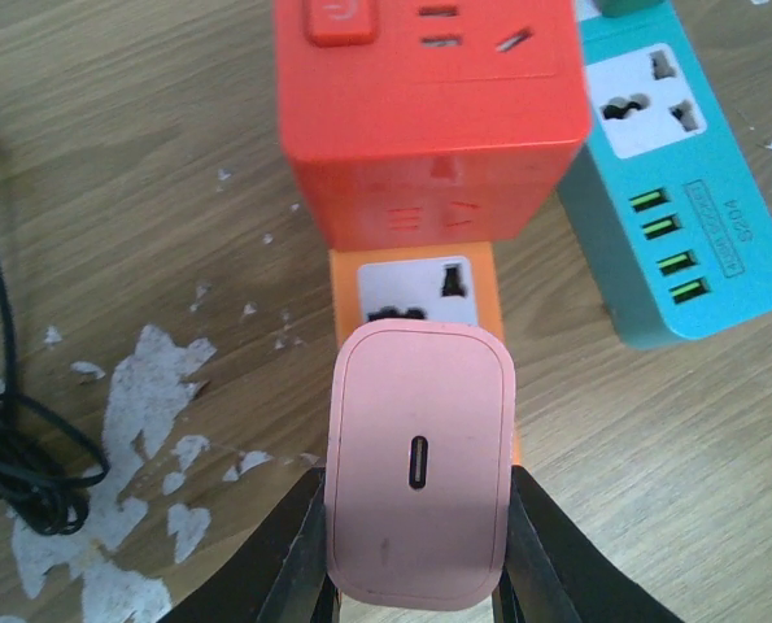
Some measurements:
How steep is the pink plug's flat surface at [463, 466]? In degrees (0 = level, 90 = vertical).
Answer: 5 degrees.
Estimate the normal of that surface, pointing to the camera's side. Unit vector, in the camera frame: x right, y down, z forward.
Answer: x=-0.06, y=-0.10, z=-0.99
